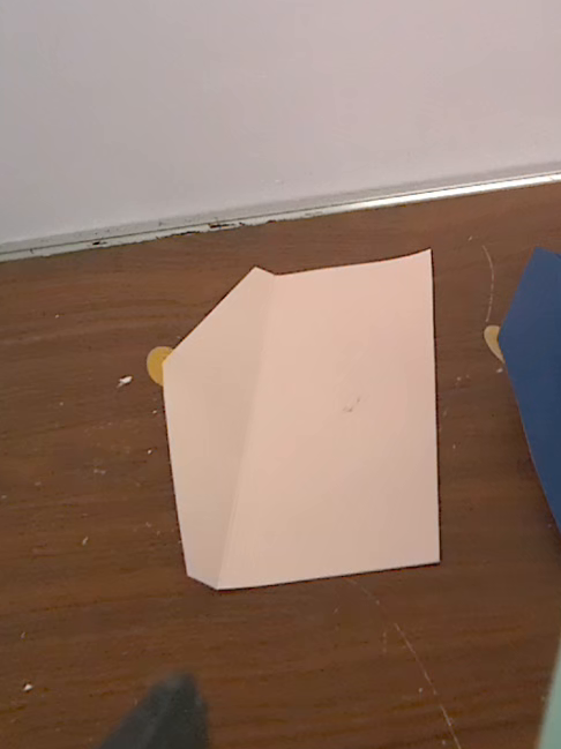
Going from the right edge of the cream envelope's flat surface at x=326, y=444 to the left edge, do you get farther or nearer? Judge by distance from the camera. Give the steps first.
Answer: Normal (right, down, forward): (-0.27, -0.67, -0.69)
Result: Farther.
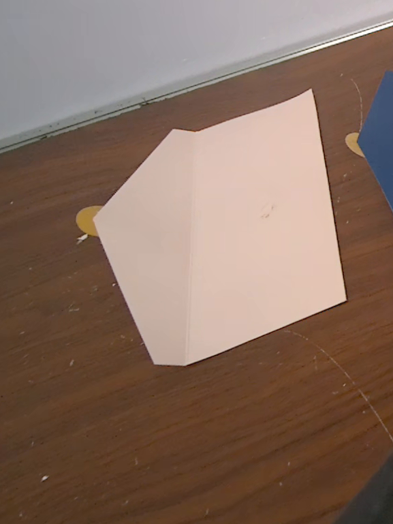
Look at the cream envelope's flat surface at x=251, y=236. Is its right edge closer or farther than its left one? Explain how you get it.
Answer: Normal (right, down, forward): (-0.58, -0.48, -0.66)
Result: Closer.
